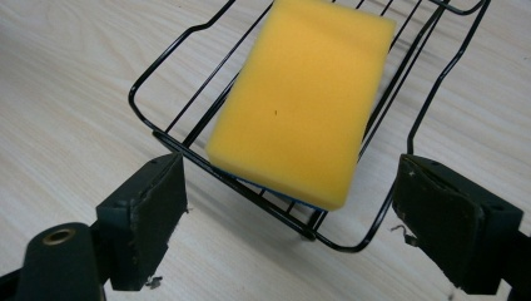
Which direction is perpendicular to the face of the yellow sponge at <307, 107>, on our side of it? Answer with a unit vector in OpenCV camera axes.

[-0.01, -0.31, -0.95]

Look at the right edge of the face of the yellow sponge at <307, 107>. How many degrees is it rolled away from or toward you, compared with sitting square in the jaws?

Toward by 1°

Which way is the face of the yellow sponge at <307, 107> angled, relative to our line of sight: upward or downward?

Up

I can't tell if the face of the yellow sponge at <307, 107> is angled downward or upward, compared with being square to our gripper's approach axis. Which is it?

Up

